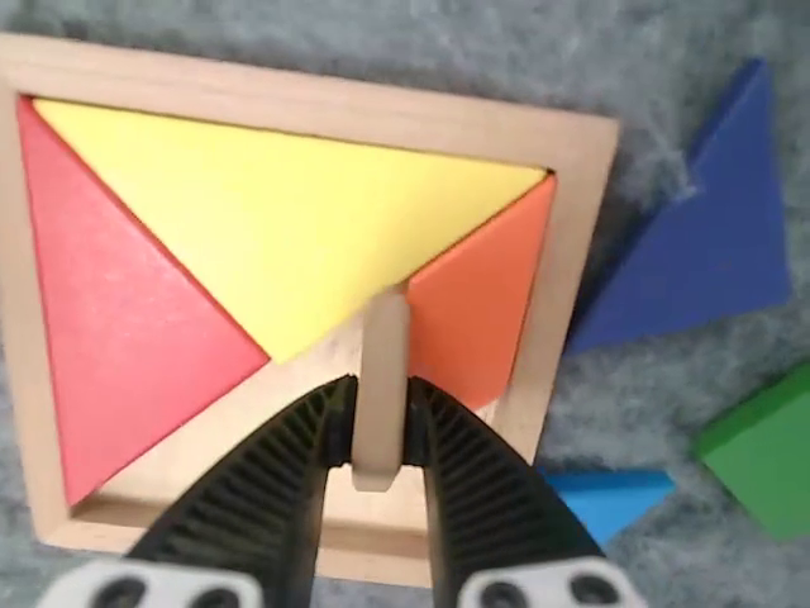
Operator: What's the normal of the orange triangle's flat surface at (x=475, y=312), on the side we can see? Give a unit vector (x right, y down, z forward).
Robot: x=-0.03, y=0.40, z=-0.92
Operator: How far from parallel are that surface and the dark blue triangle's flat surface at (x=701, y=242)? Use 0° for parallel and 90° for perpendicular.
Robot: 2°
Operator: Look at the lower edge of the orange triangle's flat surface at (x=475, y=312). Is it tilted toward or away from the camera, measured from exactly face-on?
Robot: away from the camera
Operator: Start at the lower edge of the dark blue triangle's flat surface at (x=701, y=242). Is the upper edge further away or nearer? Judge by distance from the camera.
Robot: nearer
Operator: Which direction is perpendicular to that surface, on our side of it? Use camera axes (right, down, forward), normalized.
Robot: x=-0.05, y=0.38, z=-0.92
